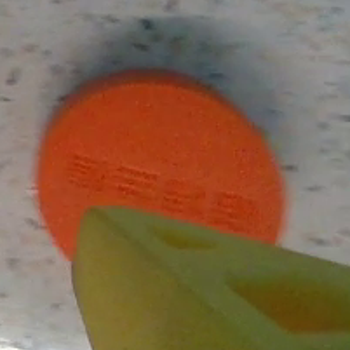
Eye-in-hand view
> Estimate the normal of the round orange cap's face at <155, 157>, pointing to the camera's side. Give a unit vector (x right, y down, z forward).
(0.06, 0.26, -0.96)
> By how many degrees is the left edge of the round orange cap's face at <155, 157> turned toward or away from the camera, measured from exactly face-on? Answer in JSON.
{"direction": "toward", "degrees": 3}
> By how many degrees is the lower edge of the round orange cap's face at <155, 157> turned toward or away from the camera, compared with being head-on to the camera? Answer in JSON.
{"direction": "away", "degrees": 14}
